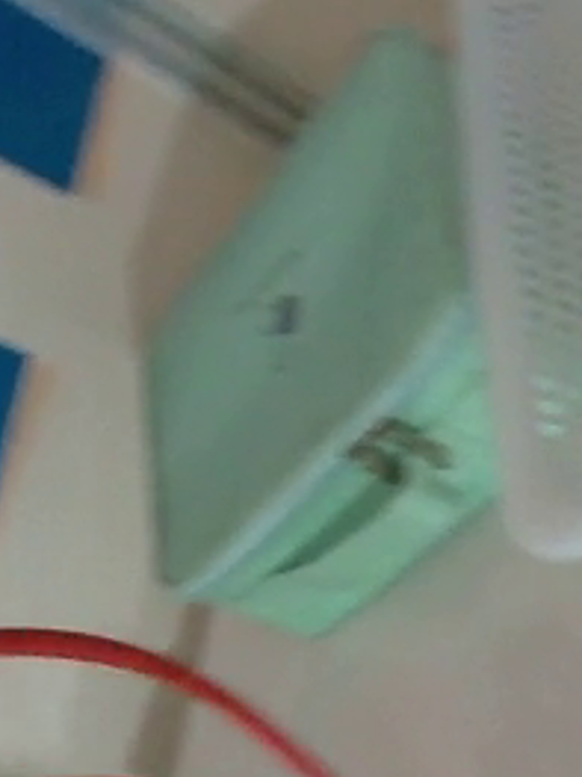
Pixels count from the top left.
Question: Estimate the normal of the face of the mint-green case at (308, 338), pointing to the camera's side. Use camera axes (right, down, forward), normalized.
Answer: (-0.82, -0.36, -0.45)

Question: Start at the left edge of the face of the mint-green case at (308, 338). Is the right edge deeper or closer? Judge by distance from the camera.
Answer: Closer

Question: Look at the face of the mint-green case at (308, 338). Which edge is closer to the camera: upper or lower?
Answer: The lower edge

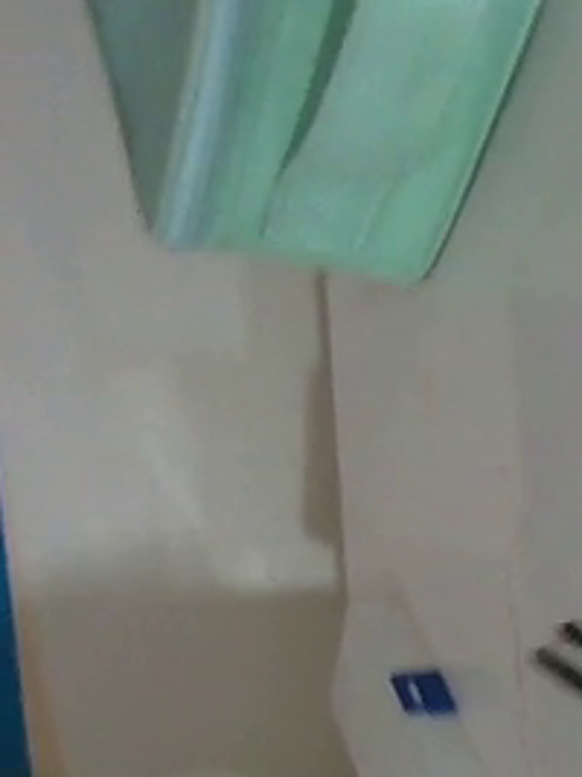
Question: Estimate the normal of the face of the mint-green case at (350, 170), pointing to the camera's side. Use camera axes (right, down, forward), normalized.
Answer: (0.11, 0.87, -0.48)

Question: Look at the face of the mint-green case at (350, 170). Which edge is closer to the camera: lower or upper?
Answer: The upper edge

